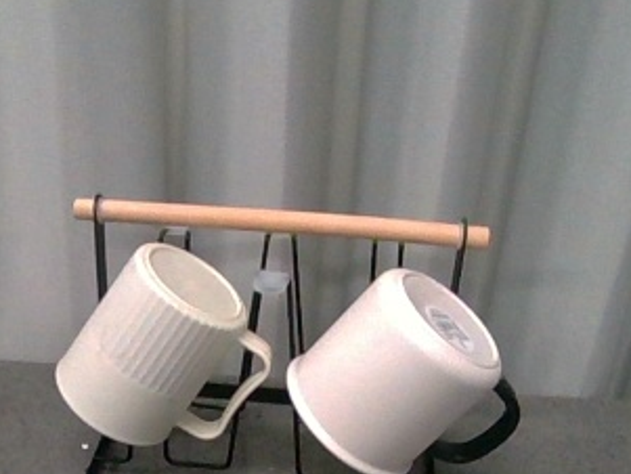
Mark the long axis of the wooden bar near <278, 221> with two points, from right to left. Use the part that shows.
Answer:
<490, 236> and <72, 207>
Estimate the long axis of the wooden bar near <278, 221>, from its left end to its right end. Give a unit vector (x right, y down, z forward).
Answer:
x=1.00, y=0.08, z=-0.03
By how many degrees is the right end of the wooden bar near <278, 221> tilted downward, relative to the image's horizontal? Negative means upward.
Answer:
4
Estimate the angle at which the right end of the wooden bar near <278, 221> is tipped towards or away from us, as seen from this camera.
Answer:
Towards by 5 degrees
